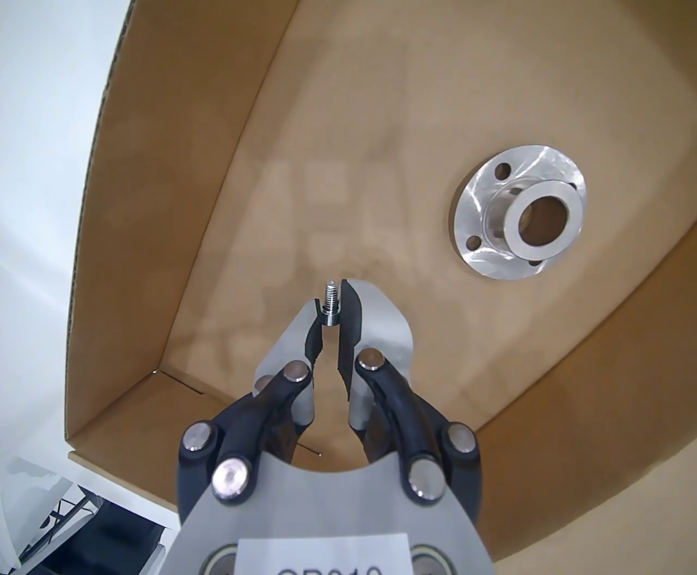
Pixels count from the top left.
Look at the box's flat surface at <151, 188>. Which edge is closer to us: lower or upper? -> upper
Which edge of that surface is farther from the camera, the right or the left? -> right
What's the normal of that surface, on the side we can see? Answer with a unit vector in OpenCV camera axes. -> [0.84, 0.54, 0.08]
